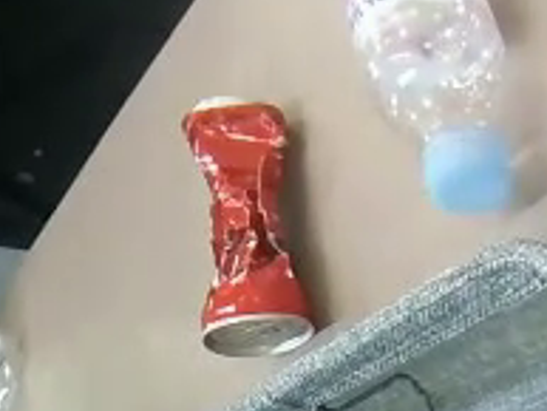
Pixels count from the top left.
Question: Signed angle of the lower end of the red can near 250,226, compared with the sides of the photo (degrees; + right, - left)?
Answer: 6

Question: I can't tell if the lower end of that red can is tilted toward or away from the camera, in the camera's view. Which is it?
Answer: Toward.

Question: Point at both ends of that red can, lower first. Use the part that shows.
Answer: 261,354 and 235,97

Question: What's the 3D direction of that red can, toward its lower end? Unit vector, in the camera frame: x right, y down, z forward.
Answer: (0.09, 0.83, -0.55)

